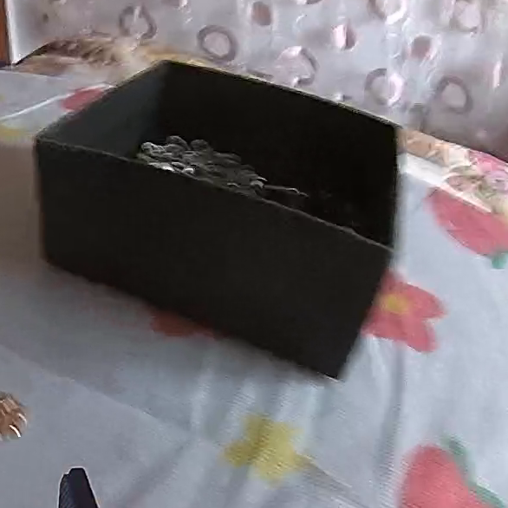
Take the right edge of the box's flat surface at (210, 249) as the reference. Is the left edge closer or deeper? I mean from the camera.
Deeper.
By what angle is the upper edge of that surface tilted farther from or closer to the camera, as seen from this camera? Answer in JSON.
{"direction": "closer", "degrees": 32}
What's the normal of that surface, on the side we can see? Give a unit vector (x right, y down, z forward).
(-0.28, 0.50, -0.82)
